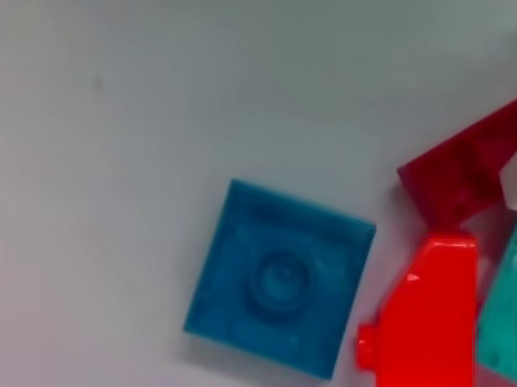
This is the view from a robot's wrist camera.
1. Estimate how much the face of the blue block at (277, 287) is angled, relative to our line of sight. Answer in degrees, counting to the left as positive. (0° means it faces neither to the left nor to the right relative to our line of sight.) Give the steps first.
Normal (right, down, forward): (-0.12, 0.00, -0.99)
Result: 6
